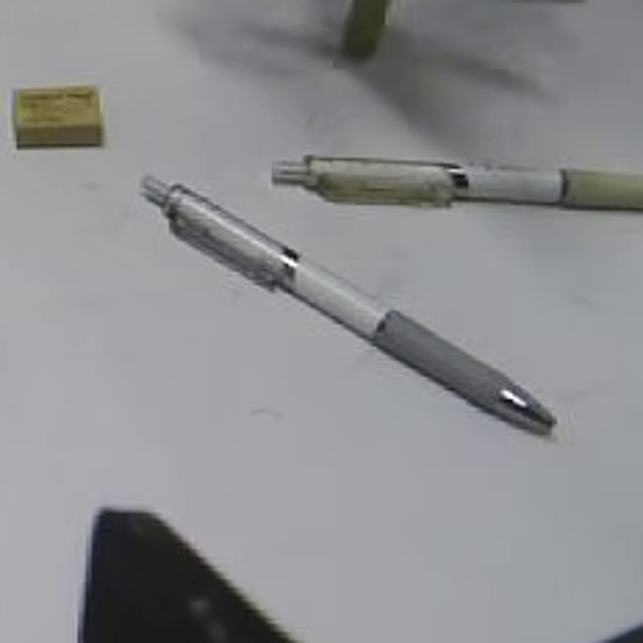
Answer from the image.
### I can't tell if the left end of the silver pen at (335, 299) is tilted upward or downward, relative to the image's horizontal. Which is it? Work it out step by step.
Ends: left (140, 186); right (554, 426)
Result: up

